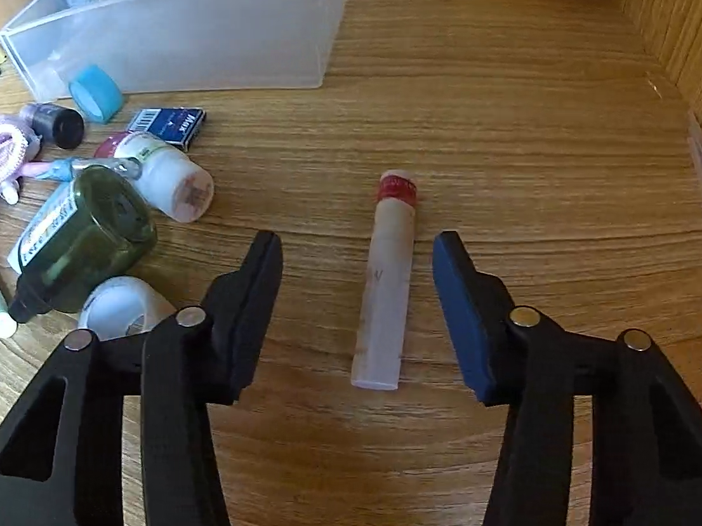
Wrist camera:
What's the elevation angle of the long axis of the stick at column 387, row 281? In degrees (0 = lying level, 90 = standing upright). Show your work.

Ends: upper column 398, row 170; lower column 373, row 390
Axis, lower to upper (right, down, forward): [0.14, -0.91, 0.38]
Up: [-0.11, -0.44, -0.89]
Result: 3°

